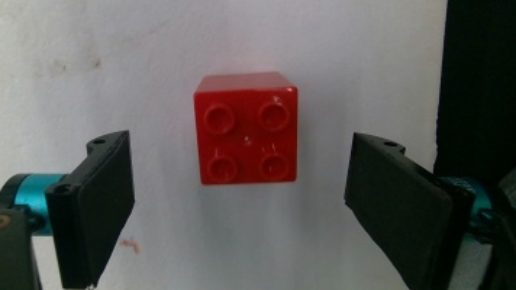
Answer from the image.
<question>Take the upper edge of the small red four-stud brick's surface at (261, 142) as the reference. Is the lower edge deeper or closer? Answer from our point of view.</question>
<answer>deeper</answer>
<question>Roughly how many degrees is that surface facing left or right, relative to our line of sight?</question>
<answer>6 degrees right</answer>
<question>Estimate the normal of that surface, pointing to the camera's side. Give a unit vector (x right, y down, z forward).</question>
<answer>[0.09, 0.31, -0.95]</answer>
